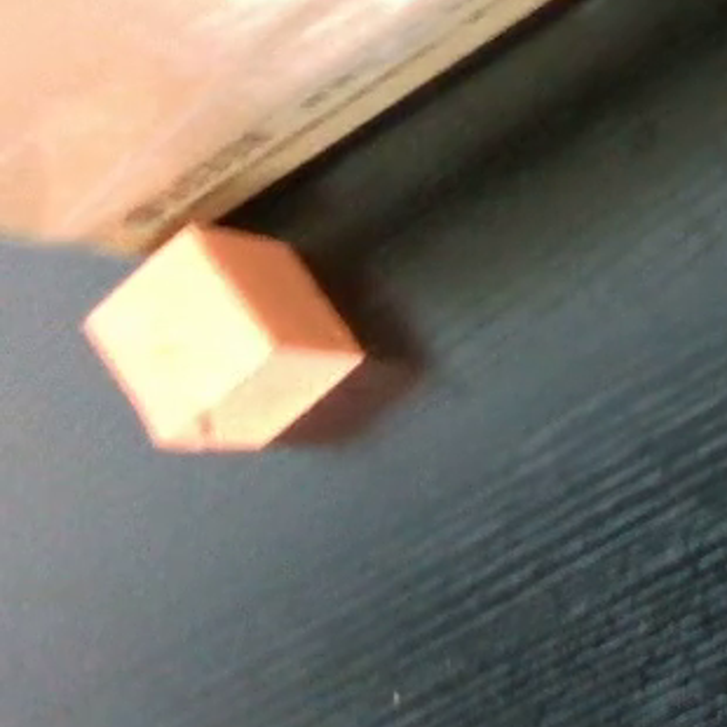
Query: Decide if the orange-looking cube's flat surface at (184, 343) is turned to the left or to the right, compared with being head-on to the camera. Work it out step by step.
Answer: Normal (right, down, forward): [-0.53, -0.04, -0.85]
Result: Left
